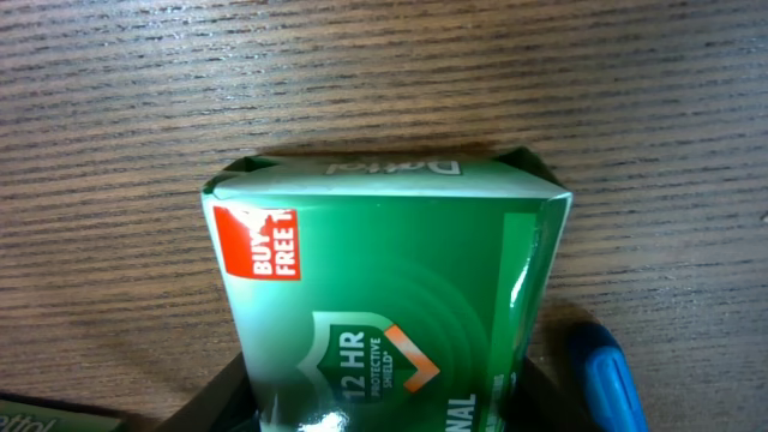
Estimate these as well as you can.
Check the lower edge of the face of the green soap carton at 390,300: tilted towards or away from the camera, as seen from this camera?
away from the camera
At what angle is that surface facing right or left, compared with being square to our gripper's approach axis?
2 deg left
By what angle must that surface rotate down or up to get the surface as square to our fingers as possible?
turn it 4 deg down
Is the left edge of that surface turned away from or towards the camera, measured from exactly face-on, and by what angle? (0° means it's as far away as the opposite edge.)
1 deg away from the camera
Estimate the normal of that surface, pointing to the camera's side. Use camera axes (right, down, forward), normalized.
[-0.03, 0.37, -0.93]
